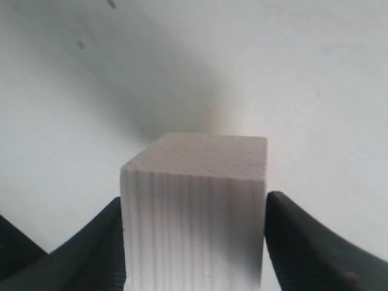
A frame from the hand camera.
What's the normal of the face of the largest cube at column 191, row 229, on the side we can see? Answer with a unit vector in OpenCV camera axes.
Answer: (-0.16, 0.25, -0.96)
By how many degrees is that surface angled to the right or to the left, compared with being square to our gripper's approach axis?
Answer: 10 degrees left
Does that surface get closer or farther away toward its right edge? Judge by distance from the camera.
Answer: Closer
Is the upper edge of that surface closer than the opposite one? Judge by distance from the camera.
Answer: Yes
